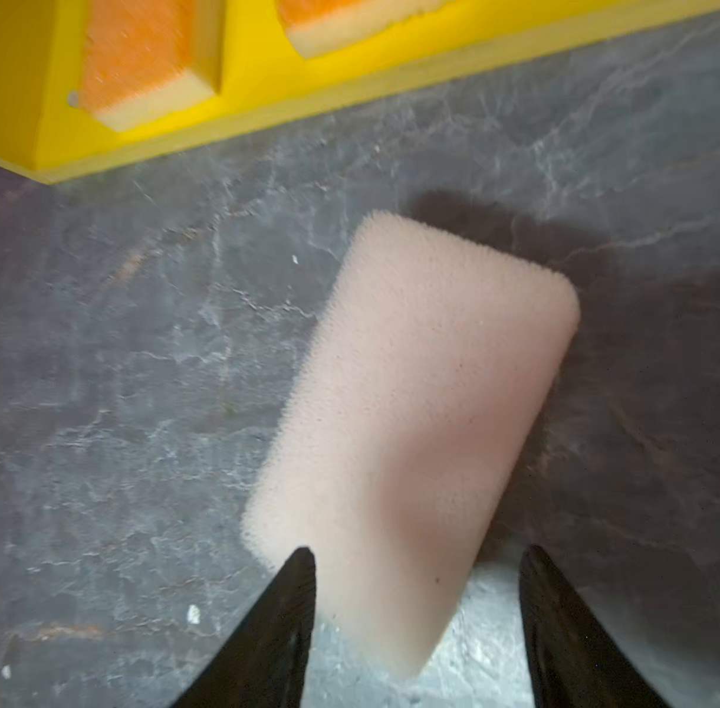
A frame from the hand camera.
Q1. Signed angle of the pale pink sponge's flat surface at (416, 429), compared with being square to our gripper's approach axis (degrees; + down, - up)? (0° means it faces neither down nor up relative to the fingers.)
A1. -32

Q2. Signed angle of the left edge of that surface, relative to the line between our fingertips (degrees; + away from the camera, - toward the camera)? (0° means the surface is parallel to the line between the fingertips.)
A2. 20

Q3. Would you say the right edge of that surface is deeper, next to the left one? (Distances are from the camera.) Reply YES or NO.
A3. NO

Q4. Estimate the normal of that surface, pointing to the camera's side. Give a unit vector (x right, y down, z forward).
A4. [-0.45, -0.07, -0.89]

